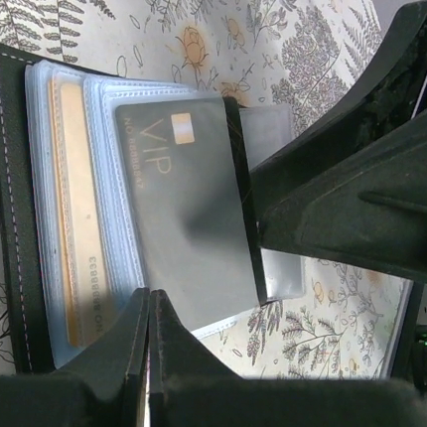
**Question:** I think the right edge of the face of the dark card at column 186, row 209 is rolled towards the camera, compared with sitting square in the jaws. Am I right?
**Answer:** no

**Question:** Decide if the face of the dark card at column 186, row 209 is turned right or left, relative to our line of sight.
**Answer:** right

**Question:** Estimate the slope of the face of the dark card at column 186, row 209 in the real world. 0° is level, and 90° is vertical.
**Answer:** 18°

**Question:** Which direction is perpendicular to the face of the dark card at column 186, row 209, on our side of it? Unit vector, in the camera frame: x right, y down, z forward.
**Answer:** x=0.58, y=-0.05, z=-0.81

